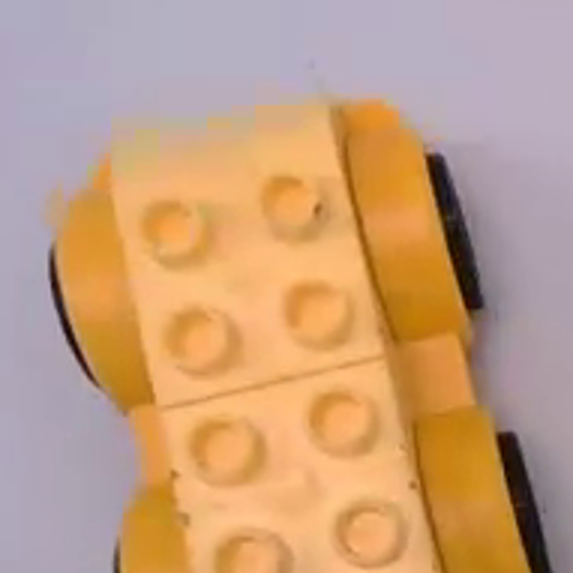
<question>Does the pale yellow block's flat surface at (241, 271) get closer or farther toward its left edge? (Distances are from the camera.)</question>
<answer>Farther.</answer>
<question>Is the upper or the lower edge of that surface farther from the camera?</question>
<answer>The upper edge.</answer>
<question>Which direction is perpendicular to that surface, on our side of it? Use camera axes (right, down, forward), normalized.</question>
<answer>(-0.20, -0.26, -0.94)</answer>
